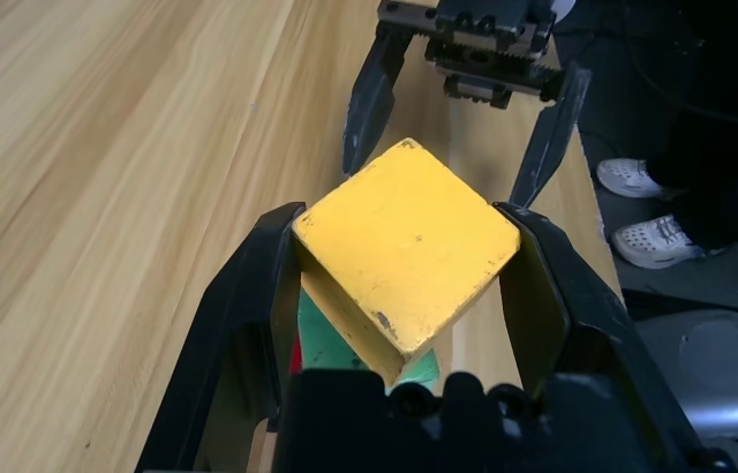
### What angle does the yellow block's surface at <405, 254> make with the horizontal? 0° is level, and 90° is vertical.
6°

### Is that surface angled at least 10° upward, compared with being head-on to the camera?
yes

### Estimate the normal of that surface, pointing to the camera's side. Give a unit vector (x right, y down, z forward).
(0.02, -0.45, -0.89)

